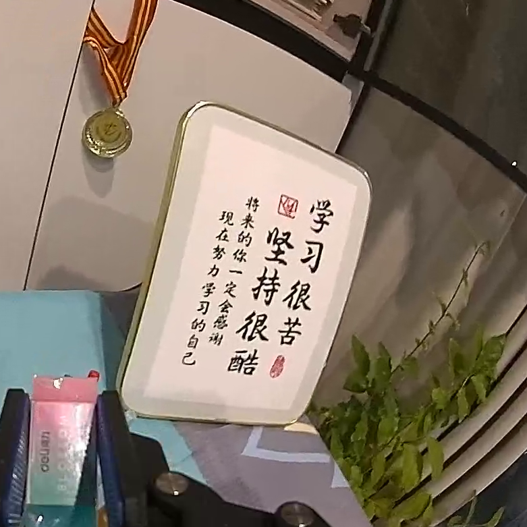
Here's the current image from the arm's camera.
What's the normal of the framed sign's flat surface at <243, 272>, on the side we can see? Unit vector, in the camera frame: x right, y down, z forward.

(0.52, 0.19, -0.83)

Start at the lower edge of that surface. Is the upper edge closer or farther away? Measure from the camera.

Closer.

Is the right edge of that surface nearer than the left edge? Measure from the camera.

No.

